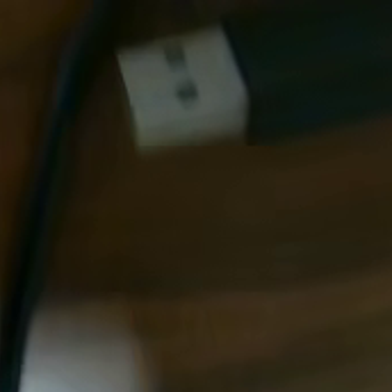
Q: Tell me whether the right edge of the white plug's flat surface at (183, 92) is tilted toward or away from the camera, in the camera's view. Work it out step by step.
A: Normal (right, down, forward): x=0.19, y=0.15, z=-0.97
Result: Away
